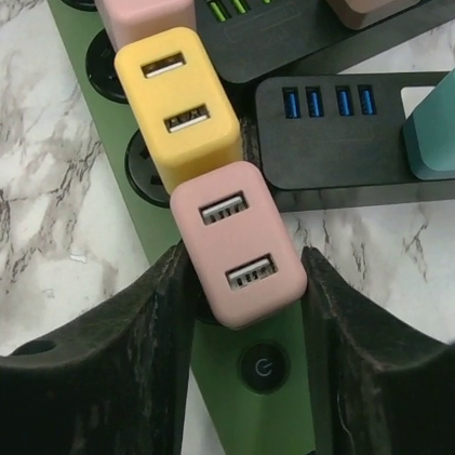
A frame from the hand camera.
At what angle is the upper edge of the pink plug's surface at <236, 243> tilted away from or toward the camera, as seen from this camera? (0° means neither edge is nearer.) 8° away
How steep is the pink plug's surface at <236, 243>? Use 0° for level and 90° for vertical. 5°
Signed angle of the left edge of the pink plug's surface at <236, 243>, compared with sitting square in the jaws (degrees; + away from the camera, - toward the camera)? -2
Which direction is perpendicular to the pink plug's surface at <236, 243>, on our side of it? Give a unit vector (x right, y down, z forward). (-0.04, -0.17, -0.98)
